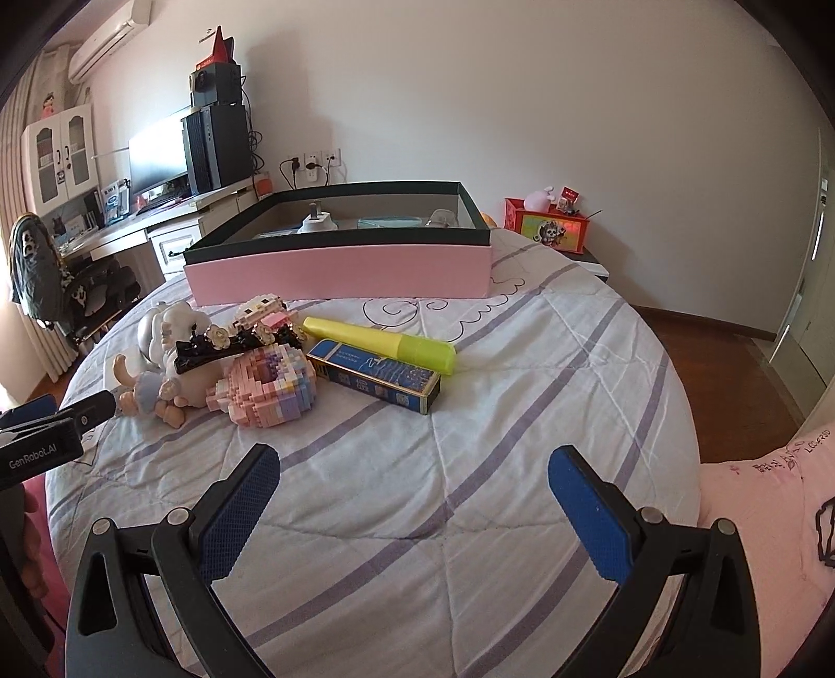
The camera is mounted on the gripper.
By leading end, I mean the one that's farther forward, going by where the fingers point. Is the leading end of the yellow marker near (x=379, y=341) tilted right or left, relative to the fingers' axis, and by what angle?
Left by 67°
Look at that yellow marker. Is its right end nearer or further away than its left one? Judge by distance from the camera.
Nearer
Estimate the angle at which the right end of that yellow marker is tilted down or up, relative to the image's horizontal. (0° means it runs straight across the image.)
Down by 14°
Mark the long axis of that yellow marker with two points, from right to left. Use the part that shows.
(x=455, y=360) and (x=302, y=323)
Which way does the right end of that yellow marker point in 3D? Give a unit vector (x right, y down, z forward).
(0.92, 0.22, -0.33)
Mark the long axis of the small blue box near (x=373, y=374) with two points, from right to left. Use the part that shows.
(x=437, y=398) and (x=309, y=350)
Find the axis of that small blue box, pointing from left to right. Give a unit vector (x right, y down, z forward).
(0.89, 0.27, -0.36)
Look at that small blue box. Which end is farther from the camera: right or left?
Left
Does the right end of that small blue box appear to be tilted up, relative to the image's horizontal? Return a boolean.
False
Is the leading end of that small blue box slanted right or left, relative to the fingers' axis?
Left
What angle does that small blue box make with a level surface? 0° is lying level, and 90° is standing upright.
1°
